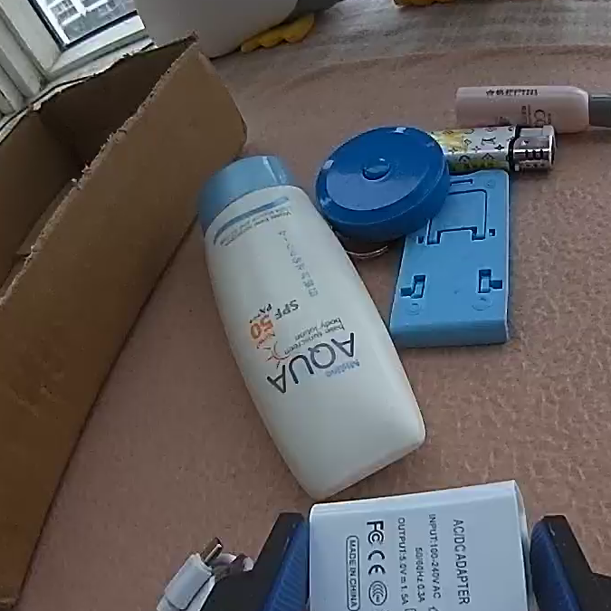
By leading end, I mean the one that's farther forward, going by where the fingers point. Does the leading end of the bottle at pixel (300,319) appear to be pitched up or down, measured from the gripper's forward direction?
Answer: up
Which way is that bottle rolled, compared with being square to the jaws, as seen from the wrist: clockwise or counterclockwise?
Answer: counterclockwise
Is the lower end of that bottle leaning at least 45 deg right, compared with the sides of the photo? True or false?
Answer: false
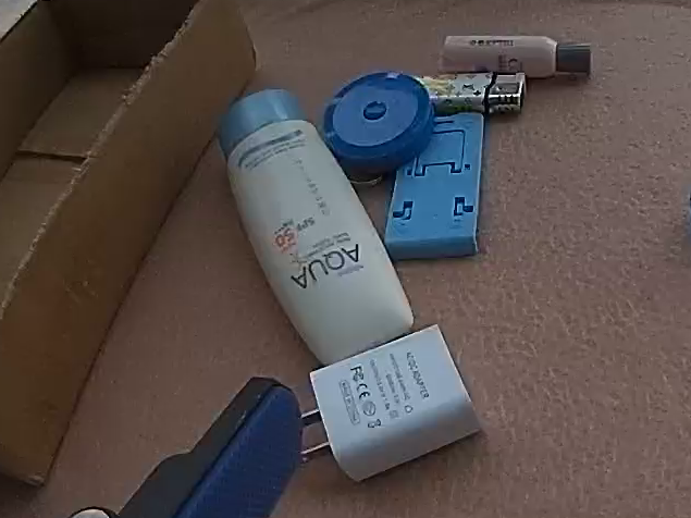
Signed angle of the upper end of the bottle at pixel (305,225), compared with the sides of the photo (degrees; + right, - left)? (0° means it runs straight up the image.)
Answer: -24
